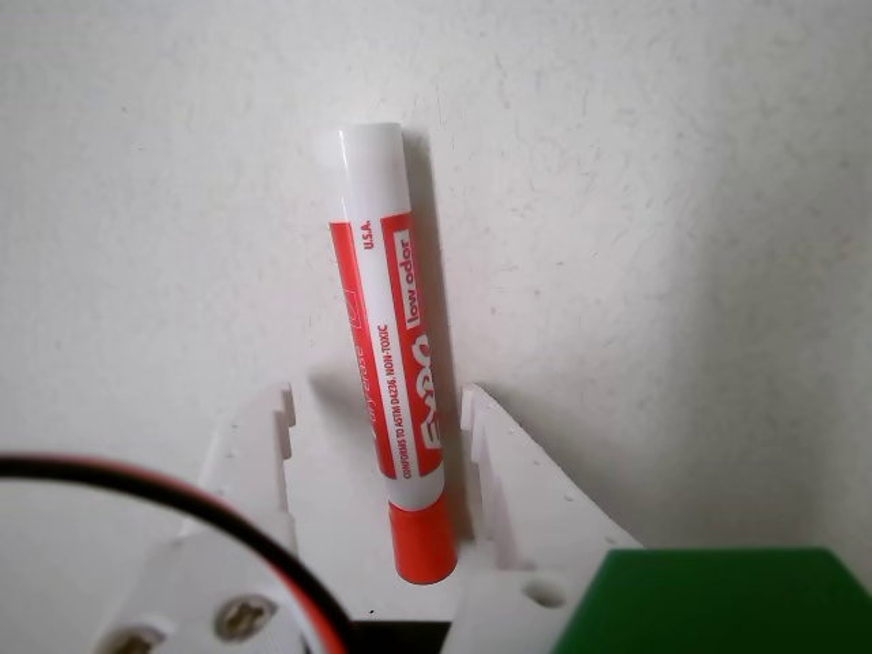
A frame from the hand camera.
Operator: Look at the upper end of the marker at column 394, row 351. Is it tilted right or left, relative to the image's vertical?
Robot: Left.
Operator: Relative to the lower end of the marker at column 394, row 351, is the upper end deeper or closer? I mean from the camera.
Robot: Closer.
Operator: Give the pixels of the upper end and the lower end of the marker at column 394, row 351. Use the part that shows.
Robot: column 357, row 125 and column 431, row 582
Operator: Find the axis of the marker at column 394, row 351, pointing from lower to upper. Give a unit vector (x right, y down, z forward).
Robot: (-0.11, -0.93, -0.35)
